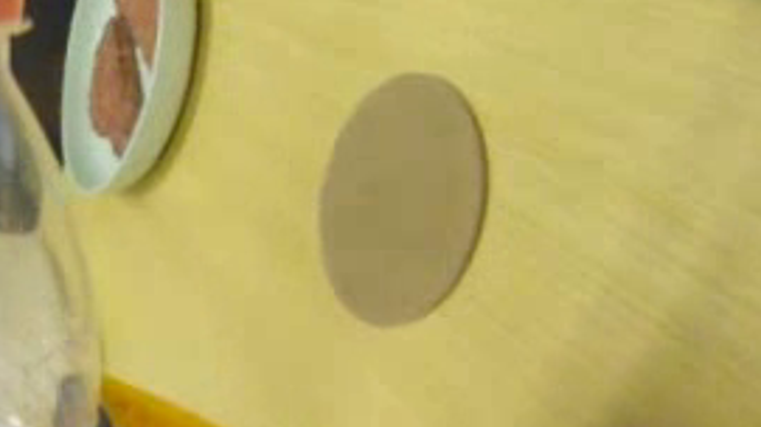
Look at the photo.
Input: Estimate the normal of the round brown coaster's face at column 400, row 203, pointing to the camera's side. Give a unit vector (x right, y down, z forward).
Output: (-0.86, -0.07, -0.51)
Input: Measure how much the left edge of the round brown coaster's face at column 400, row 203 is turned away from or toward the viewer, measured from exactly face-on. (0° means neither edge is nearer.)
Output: 58° away
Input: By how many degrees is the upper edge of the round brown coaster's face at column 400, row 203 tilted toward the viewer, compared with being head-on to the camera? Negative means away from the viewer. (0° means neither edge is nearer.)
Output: -8
